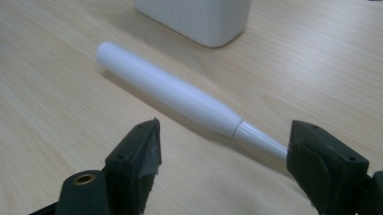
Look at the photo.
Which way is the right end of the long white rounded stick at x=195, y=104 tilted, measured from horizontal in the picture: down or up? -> down
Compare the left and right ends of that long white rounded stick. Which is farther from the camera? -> left
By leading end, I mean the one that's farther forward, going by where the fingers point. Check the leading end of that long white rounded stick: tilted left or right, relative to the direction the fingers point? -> left
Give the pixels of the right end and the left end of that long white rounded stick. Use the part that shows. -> x=287, y=155 and x=97, y=49
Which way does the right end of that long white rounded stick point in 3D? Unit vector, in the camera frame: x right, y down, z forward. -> [0.81, 0.46, -0.36]
